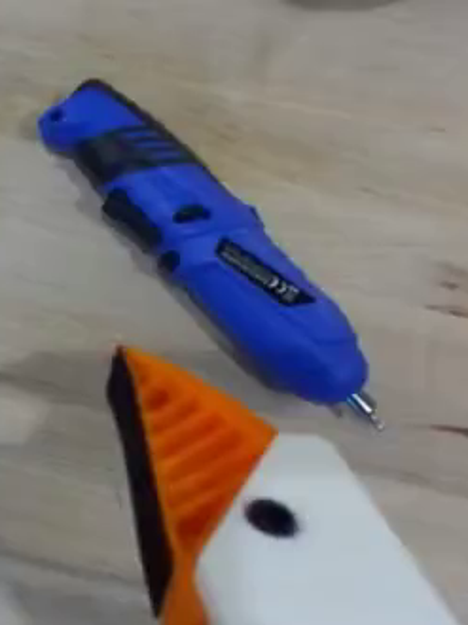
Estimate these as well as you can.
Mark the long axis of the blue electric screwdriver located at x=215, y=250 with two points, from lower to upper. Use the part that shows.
x=379, y=429 and x=67, y=90
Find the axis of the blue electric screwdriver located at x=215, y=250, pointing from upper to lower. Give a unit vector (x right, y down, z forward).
x=0.64, y=0.77, z=0.02
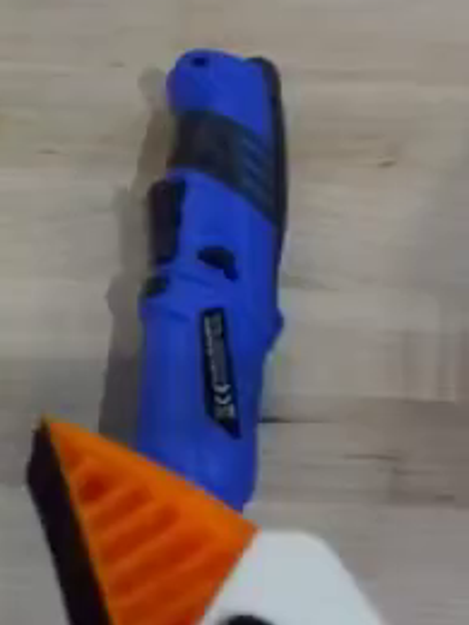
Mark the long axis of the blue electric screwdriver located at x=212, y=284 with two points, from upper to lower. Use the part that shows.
x=239, y=48 and x=186, y=502
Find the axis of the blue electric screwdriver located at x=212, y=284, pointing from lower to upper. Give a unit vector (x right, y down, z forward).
x=0.08, y=-0.96, z=0.25
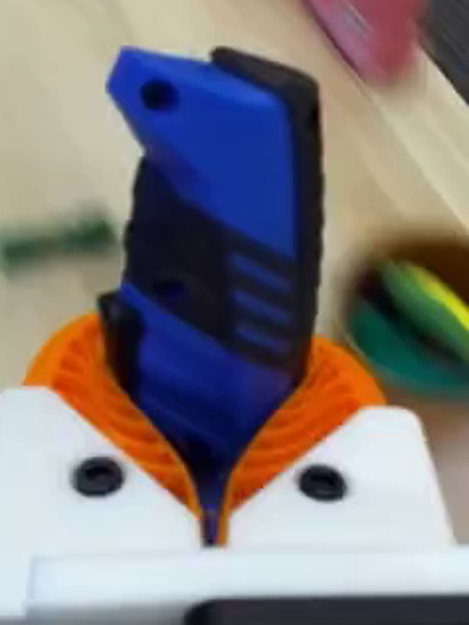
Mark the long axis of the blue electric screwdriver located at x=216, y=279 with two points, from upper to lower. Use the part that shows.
x=234, y=50 and x=199, y=506
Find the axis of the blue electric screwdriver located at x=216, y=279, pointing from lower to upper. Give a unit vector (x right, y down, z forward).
x=0.08, y=-0.90, z=-0.43
